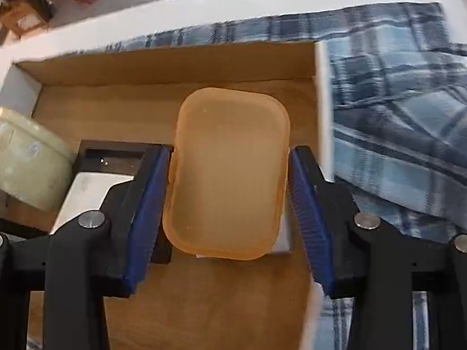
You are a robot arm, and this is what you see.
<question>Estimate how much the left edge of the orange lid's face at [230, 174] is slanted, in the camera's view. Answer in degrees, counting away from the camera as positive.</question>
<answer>2</answer>
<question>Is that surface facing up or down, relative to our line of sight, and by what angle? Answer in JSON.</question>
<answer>{"direction": "down", "degrees": 8}</answer>
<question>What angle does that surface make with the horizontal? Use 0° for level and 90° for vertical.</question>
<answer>28 degrees</answer>
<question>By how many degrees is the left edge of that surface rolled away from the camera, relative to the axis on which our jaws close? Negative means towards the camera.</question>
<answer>3</answer>
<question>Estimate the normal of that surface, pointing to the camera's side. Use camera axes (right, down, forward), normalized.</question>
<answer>[-0.02, 0.13, -0.99]</answer>
